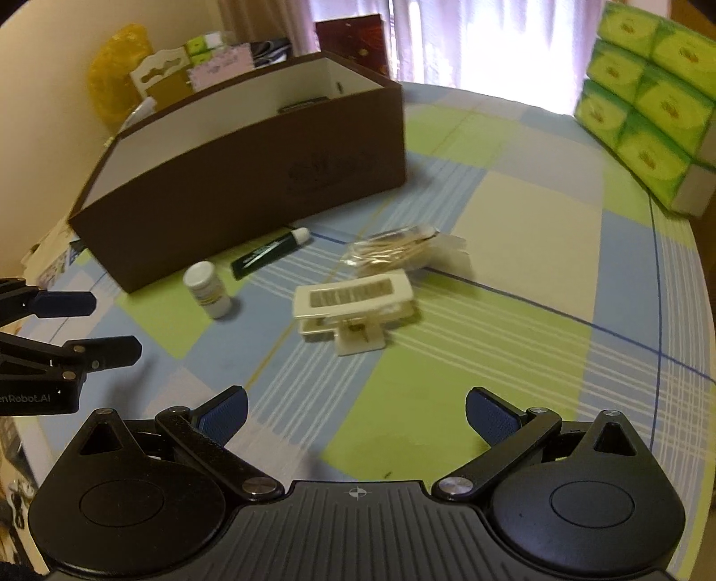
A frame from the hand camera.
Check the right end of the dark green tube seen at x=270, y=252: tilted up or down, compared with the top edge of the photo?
Up
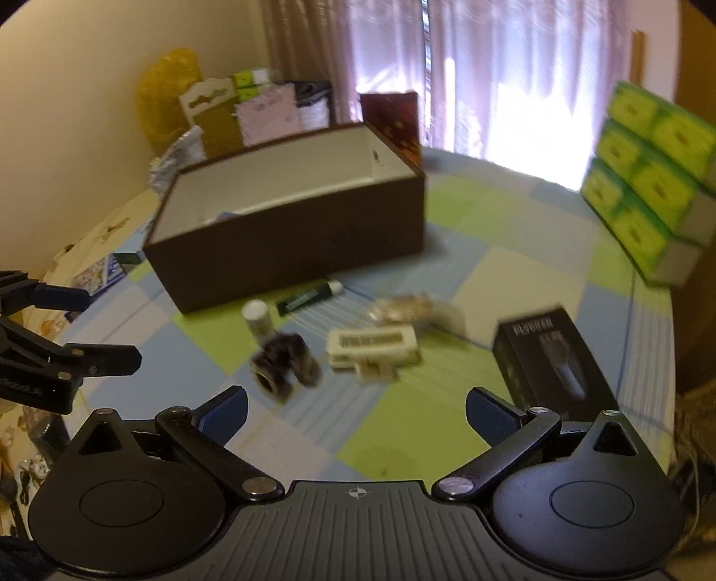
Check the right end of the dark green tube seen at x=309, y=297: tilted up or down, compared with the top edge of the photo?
Up
